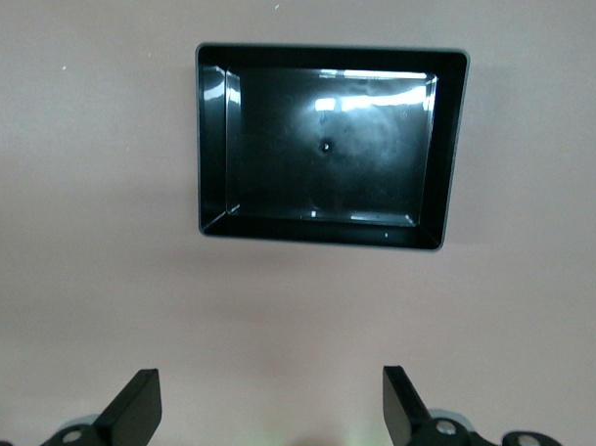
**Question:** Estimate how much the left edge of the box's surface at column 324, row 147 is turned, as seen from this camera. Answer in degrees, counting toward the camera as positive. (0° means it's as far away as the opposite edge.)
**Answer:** -2

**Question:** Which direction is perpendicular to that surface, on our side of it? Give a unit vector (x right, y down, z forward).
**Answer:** (-0.10, 0.22, -0.97)

